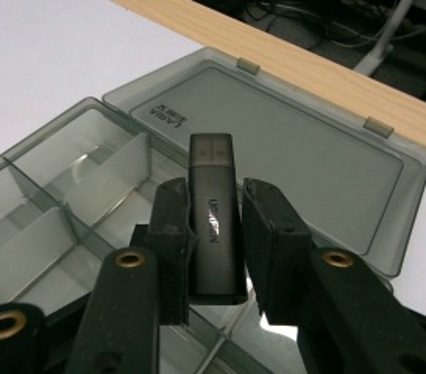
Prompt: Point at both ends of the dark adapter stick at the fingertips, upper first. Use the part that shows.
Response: (x=212, y=133) and (x=219, y=304)

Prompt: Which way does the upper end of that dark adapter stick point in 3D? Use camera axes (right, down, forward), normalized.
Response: x=-0.04, y=-0.92, z=0.38

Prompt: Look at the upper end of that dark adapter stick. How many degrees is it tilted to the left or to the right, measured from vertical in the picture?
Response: left by 2 deg

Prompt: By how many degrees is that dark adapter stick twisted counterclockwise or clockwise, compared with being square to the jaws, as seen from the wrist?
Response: CCW by 1 deg

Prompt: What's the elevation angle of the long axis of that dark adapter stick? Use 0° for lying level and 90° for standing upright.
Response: 13 deg

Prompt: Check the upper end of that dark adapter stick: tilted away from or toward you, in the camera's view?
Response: away

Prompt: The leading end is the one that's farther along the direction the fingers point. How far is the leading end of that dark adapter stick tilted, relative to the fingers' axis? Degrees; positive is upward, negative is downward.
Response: 50

